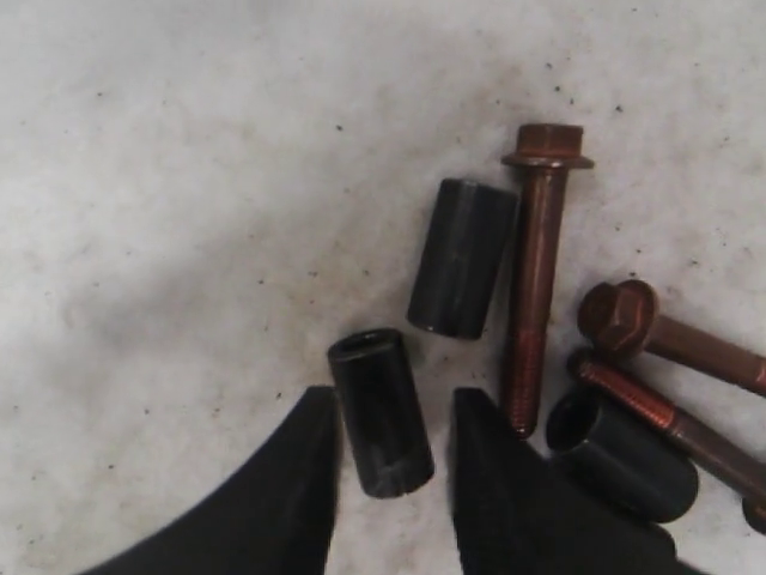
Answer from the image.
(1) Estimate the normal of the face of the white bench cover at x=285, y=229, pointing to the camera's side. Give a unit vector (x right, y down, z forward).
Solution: (0.15, 0.16, -0.97)
